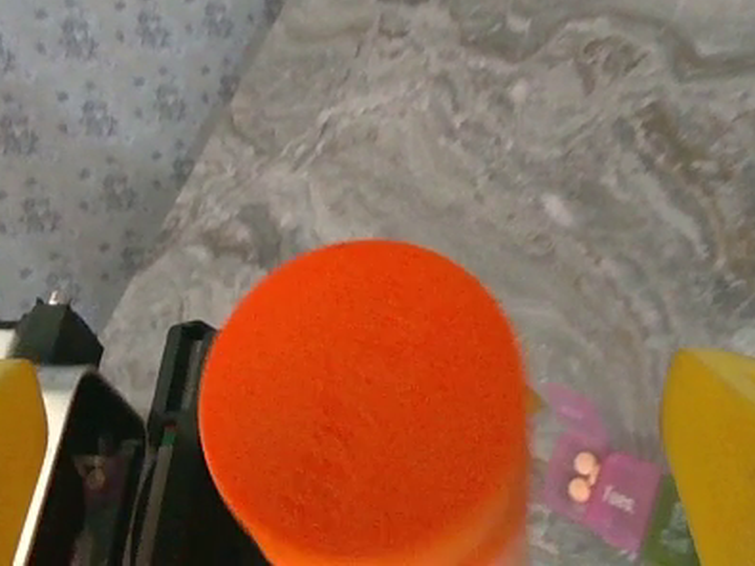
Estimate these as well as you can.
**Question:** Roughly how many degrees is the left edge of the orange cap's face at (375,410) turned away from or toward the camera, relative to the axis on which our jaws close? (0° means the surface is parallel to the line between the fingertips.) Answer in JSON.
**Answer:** {"direction": "away", "degrees": 8}

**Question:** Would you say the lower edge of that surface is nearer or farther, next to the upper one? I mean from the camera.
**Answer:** Nearer.

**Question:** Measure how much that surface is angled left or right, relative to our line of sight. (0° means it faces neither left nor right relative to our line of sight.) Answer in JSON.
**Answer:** {"direction": "left", "degrees": 8}

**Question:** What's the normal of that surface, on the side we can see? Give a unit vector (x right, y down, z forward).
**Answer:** x=-0.12, y=-0.48, z=-0.87

